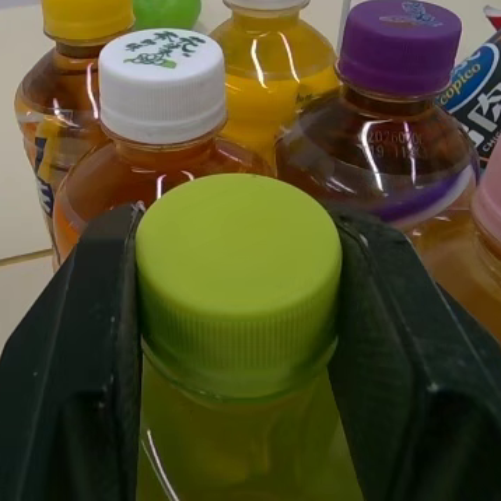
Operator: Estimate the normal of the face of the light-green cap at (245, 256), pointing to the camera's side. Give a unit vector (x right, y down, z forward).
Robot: x=0.04, y=-0.76, z=-0.65
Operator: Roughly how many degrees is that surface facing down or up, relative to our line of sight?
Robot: up by 49 deg
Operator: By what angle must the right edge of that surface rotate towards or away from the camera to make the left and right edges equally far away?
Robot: turn it towards the camera by 3 deg
